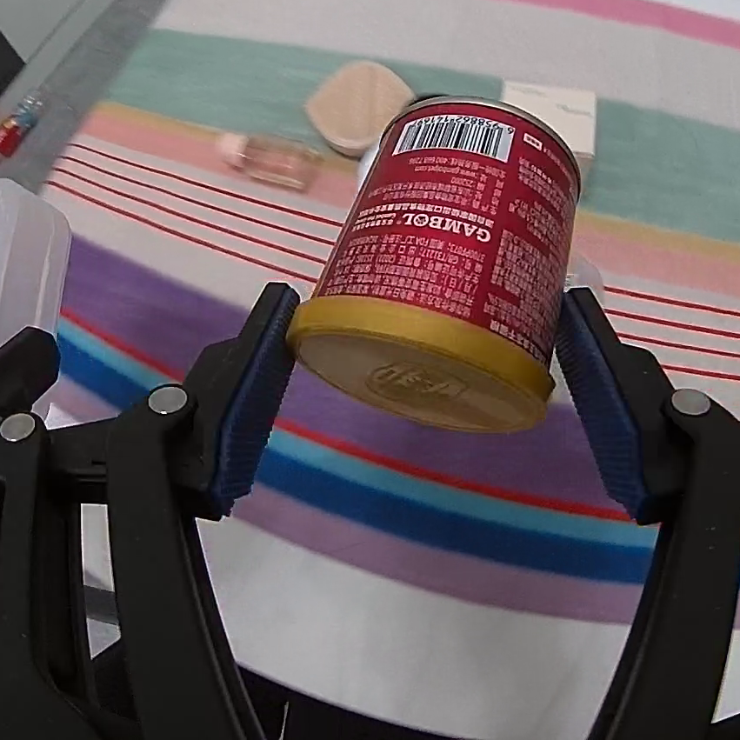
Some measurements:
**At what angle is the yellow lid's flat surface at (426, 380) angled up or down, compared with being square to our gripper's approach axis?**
33 deg down

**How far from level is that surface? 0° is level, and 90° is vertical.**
80 deg

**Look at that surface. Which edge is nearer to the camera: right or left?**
Right

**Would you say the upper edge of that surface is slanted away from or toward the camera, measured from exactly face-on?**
Toward

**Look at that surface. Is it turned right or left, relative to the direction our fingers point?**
Left

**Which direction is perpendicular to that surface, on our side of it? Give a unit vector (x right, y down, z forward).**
x=-0.31, y=0.90, z=-0.29

